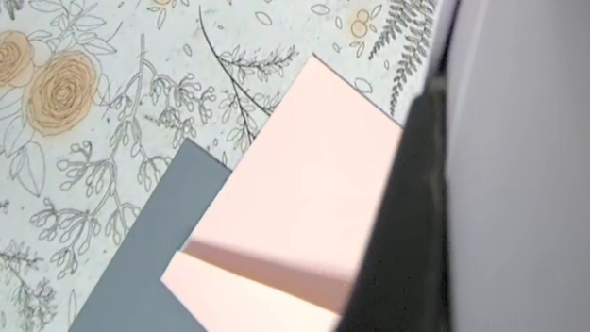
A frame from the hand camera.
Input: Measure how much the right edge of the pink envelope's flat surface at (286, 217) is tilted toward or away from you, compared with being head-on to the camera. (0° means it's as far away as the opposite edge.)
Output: toward me by 14°
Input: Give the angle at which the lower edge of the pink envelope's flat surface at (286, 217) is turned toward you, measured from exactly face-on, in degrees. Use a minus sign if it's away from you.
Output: 0
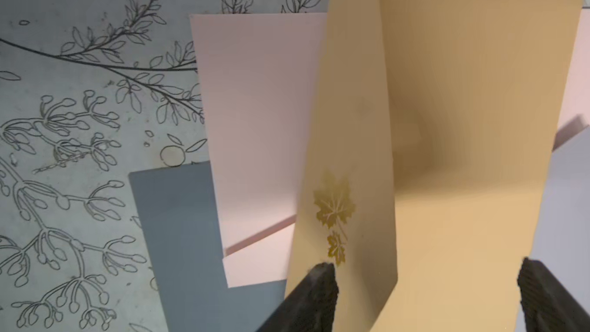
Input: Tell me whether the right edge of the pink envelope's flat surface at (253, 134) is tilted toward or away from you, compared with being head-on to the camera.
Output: toward me
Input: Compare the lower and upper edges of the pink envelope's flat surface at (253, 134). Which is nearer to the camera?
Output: the upper edge
